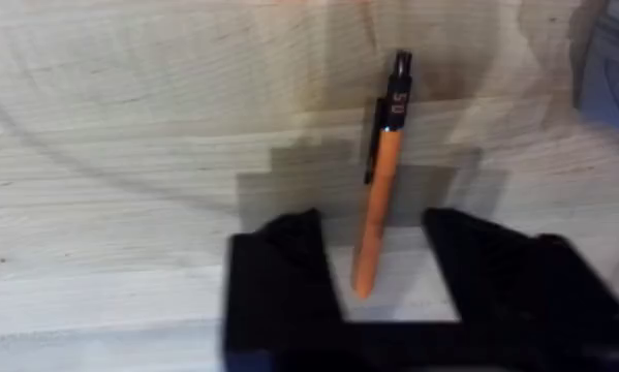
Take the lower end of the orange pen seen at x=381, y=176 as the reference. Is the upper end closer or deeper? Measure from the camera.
Closer
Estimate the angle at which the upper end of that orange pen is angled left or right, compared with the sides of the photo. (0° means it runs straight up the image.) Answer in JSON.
{"direction": "right", "degrees": 10}
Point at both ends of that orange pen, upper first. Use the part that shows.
x=402, y=50 and x=361, y=296
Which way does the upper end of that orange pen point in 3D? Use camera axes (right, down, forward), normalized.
(0.04, -0.85, -0.53)
